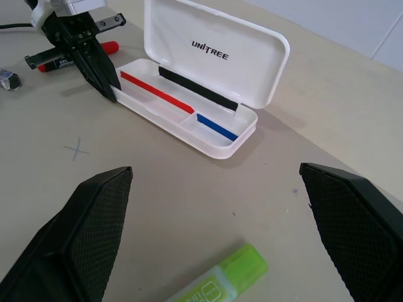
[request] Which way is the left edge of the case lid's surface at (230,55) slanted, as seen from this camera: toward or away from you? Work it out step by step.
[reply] Normal (right, down, forward): (-0.57, 0.53, -0.63)
Result: away from me
